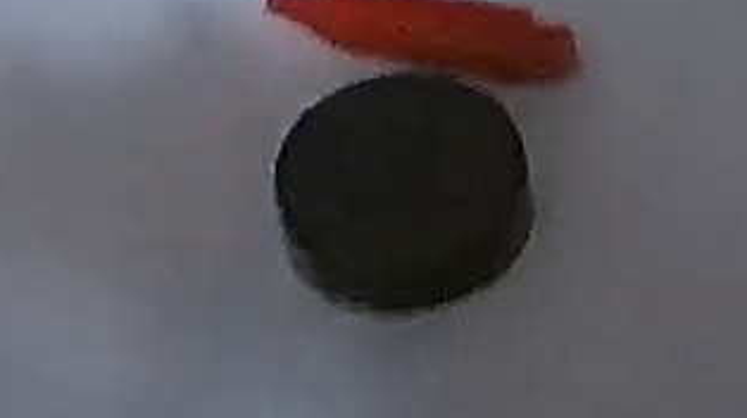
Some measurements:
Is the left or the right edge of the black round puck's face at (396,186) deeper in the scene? left
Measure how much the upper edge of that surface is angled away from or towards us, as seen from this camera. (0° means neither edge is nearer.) 32° away
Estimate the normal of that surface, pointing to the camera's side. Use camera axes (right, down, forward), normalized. [-0.19, -0.51, -0.84]
